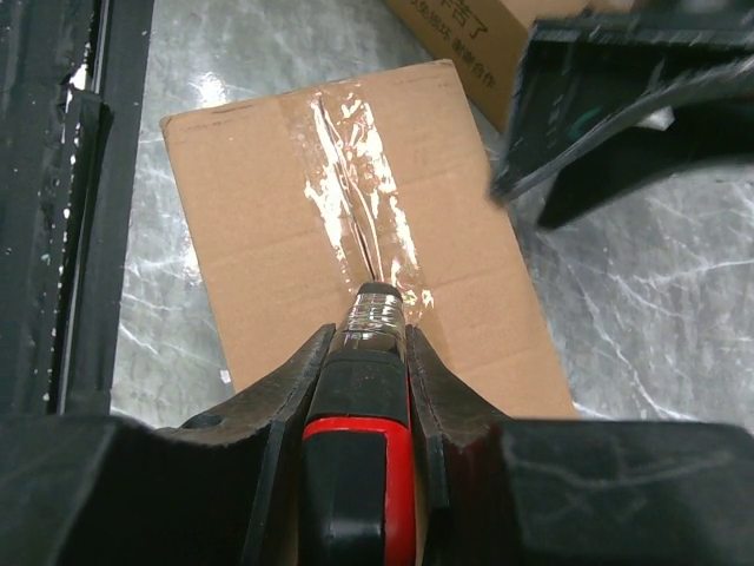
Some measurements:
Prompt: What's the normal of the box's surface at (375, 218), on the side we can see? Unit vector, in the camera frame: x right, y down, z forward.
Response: (0.14, -0.11, -0.98)

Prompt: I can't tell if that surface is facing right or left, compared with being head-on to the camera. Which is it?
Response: Right.

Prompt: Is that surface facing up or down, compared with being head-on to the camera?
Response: Up.

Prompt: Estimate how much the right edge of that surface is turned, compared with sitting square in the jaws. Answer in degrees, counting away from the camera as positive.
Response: 10

